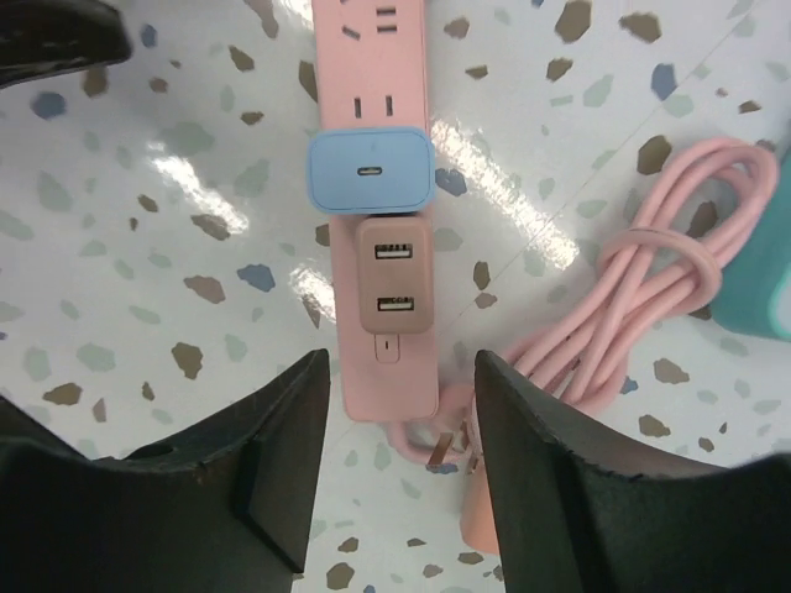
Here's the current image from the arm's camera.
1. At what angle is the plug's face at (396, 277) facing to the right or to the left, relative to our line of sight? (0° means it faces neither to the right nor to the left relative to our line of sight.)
Left by 3 degrees.
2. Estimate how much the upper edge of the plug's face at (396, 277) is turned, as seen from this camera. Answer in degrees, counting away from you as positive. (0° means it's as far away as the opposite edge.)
-8
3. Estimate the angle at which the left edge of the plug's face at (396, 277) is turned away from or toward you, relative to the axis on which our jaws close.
Away by 2 degrees.
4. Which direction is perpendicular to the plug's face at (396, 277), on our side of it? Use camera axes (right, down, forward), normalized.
(-0.06, 0.18, -0.98)
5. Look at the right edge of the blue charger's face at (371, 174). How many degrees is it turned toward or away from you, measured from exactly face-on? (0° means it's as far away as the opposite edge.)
Toward by 5 degrees.
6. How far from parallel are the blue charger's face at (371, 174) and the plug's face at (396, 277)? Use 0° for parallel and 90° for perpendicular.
2 degrees.
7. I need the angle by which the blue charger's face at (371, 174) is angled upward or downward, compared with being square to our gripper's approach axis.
Up by 41 degrees.
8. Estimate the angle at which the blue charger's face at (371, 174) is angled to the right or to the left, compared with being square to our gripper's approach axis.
Left by 2 degrees.
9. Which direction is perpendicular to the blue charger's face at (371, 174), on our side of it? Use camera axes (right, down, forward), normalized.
(-0.04, 0.14, -0.99)
